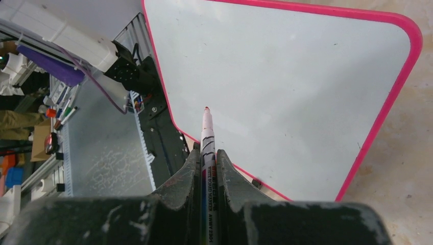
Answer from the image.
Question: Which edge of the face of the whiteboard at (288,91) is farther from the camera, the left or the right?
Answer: Left

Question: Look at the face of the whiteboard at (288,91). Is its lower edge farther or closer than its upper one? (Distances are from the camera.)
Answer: Farther

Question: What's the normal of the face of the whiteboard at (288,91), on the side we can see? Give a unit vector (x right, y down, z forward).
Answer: (-0.67, 0.51, -0.54)

